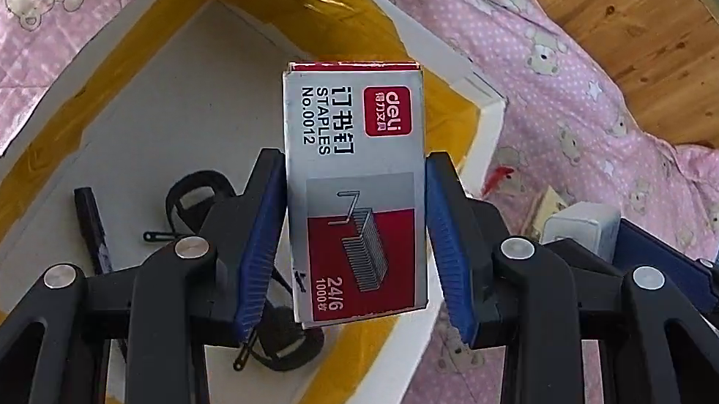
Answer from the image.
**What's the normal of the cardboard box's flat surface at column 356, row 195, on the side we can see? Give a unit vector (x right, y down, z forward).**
x=0.24, y=0.15, z=-0.96

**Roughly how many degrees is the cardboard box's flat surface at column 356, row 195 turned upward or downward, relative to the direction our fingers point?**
upward by 26°

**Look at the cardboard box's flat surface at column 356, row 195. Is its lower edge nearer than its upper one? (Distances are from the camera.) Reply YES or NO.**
NO

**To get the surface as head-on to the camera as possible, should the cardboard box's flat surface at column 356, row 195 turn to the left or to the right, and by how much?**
turn it to the left by 14°

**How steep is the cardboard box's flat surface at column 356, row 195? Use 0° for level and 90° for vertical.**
21°

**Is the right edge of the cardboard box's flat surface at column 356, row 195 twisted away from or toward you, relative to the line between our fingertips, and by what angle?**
away from me by 12°

